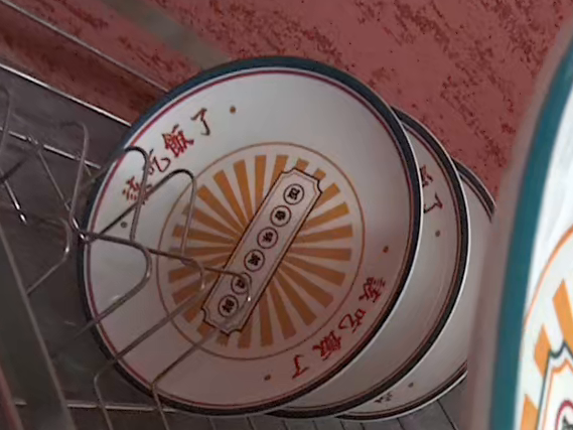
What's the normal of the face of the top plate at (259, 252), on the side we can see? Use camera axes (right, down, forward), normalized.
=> (-0.34, -0.46, -0.82)
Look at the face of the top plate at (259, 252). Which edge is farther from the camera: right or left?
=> left
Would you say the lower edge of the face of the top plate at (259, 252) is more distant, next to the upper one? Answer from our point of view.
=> no
